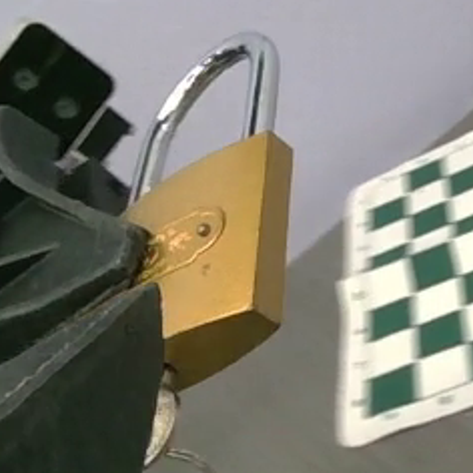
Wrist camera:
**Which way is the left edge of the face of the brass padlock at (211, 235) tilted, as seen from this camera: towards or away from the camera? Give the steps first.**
Normal (right, down, forward): x=-0.64, y=-0.50, z=-0.58
Result: away

